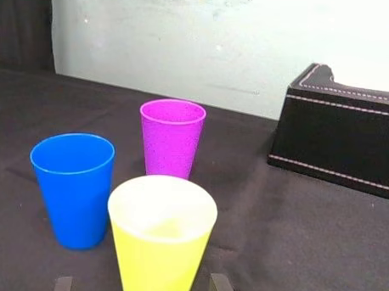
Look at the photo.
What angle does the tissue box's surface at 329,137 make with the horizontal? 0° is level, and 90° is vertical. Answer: 89°
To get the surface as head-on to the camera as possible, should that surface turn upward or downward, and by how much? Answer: Turn it 21° upward
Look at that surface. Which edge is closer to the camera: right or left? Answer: The right edge
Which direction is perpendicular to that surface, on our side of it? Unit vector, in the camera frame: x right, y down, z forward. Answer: (-0.44, 0.37, -0.82)
